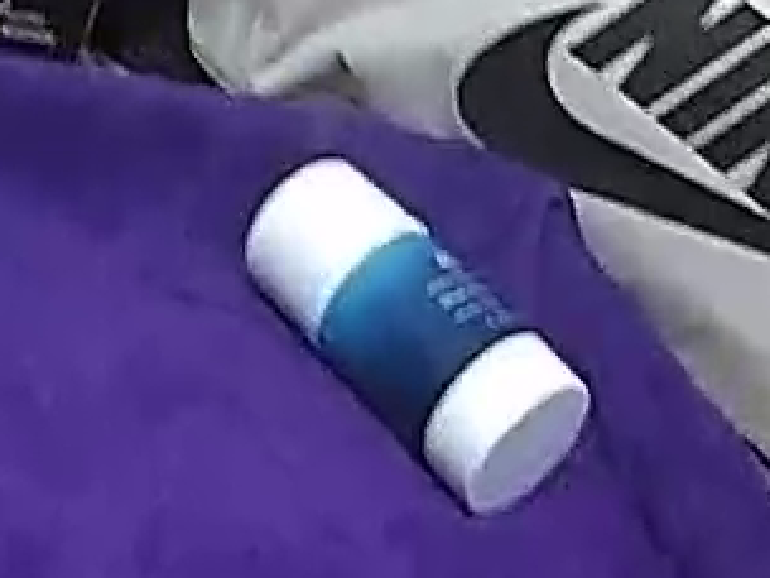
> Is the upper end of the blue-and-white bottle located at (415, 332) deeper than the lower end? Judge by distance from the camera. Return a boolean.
true
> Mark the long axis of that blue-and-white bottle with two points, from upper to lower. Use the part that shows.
(270, 191) and (552, 479)
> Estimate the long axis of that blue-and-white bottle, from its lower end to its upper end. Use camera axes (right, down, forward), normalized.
(-0.65, -0.62, 0.43)
